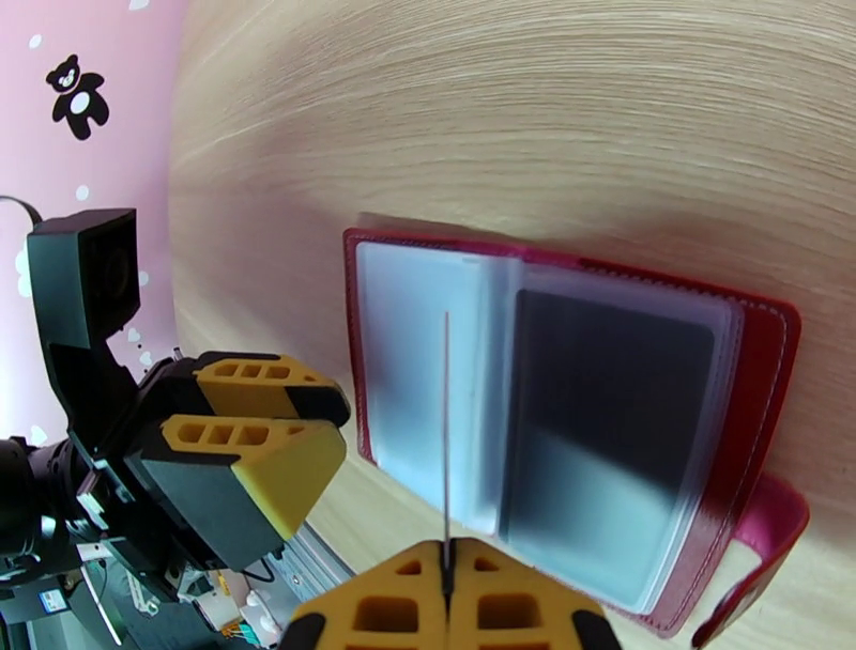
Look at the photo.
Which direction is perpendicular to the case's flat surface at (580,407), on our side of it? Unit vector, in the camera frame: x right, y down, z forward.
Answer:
[-0.73, 0.18, -0.66]
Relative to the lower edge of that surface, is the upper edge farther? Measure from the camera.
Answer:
No
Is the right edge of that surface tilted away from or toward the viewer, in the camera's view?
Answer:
Toward the viewer
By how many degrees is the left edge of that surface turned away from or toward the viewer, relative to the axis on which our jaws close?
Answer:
44 deg away from the viewer
